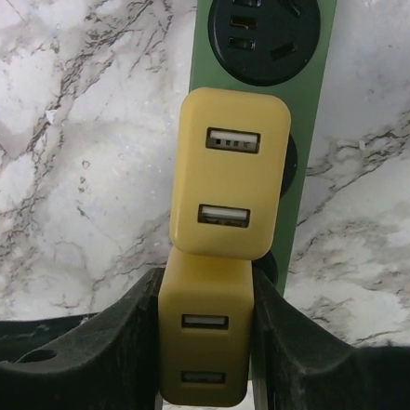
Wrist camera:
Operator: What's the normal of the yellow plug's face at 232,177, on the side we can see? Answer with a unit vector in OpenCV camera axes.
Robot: (-0.08, 0.19, -0.98)
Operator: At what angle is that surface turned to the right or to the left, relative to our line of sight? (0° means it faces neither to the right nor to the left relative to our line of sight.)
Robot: 1° left
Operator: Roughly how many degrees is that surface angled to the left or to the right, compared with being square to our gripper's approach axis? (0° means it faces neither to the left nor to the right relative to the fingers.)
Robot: 3° left
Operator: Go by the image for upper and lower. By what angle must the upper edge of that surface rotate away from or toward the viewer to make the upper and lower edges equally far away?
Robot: Turn it 7° away from the viewer
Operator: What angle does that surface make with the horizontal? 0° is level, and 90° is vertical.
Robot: 19°
